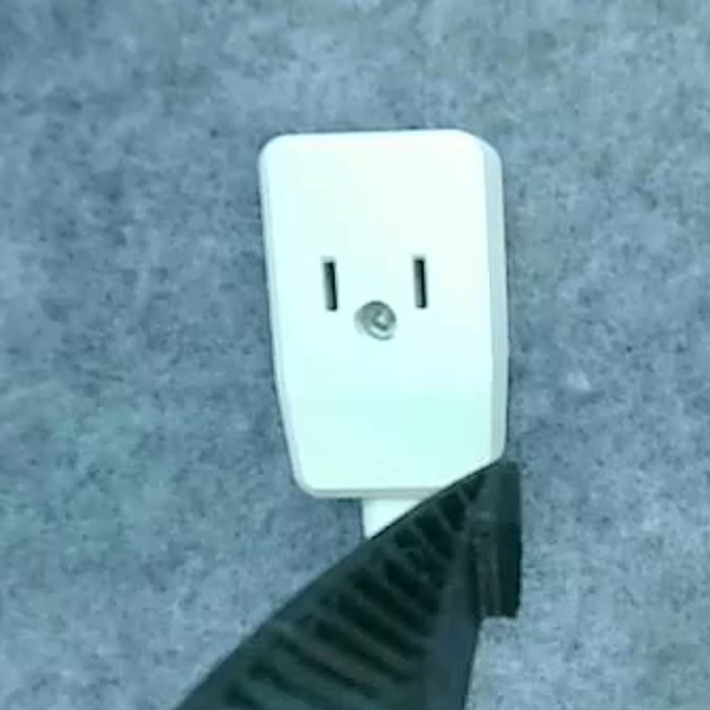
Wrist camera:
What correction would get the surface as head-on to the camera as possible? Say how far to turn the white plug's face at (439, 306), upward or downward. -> turn it upward by 7°
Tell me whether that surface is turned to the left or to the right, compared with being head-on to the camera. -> to the left
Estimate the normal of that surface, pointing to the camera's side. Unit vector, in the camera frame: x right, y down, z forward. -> x=-0.28, y=0.16, z=-0.95
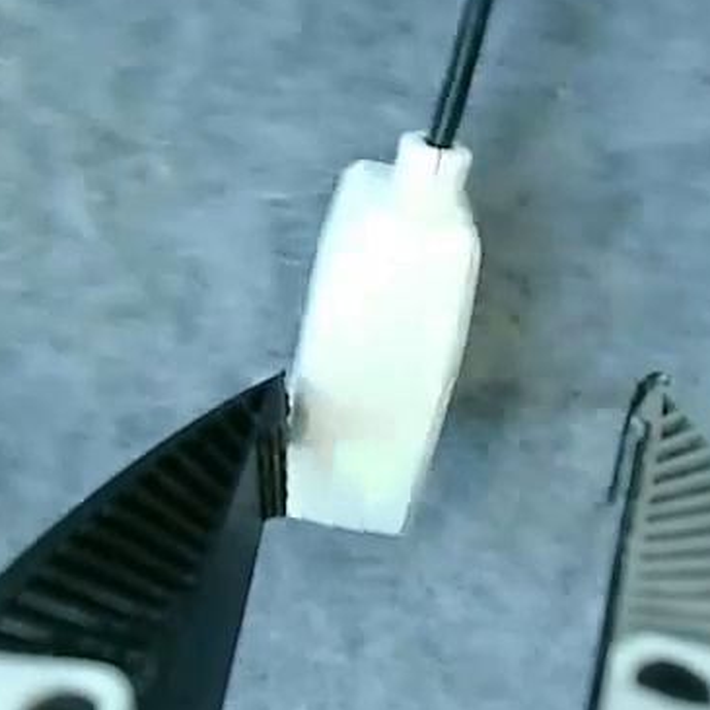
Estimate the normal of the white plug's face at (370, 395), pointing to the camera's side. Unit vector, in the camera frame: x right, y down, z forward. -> x=-0.10, y=0.43, z=-0.90
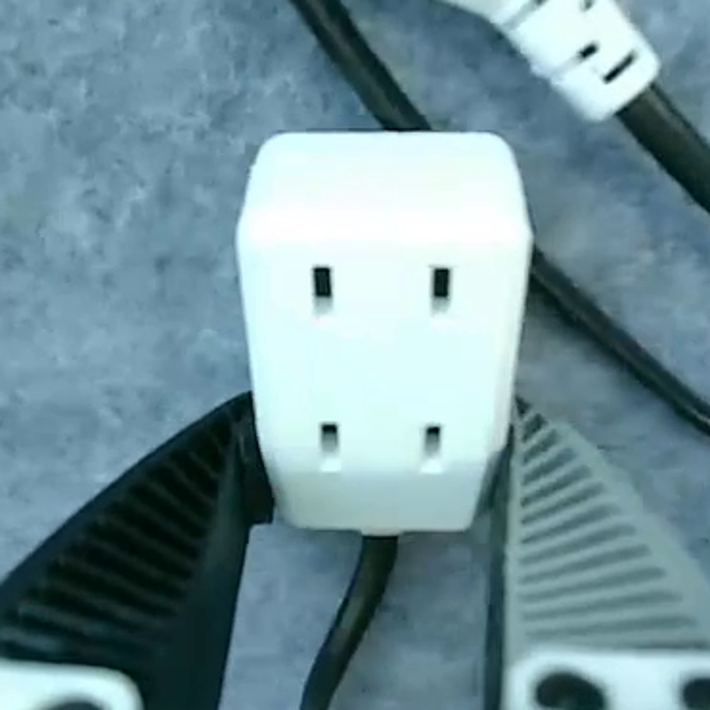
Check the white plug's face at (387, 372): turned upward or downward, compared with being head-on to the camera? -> downward
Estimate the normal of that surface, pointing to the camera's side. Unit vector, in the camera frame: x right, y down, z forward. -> x=-0.03, y=0.67, z=-0.74
